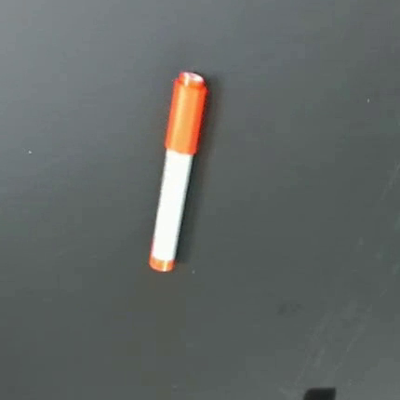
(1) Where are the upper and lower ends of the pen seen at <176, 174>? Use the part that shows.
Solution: <194, 72> and <160, 272>
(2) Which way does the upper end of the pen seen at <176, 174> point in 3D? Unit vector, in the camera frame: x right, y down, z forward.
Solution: [0.19, -0.89, -0.41]
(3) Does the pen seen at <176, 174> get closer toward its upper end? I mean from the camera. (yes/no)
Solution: yes
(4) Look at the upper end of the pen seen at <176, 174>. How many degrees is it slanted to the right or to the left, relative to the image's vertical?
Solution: 10° right
